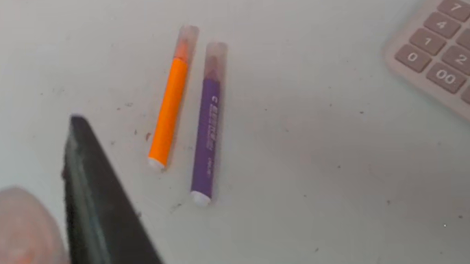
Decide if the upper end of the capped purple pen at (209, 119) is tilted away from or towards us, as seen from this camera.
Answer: away from us
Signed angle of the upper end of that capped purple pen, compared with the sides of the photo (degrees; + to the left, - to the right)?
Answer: -6
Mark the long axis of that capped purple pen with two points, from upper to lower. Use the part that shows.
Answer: (217, 42) and (201, 204)
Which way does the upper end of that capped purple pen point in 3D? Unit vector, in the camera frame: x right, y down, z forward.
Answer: [0.15, -0.89, 0.43]
